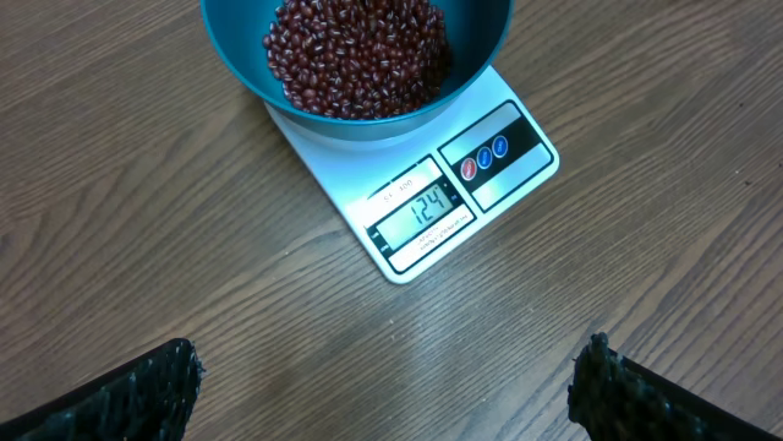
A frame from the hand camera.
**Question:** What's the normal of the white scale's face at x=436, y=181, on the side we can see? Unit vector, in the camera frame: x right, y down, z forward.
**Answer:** x=0.07, y=-0.12, z=-0.99

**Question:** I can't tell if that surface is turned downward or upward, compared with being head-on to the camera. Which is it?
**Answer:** upward

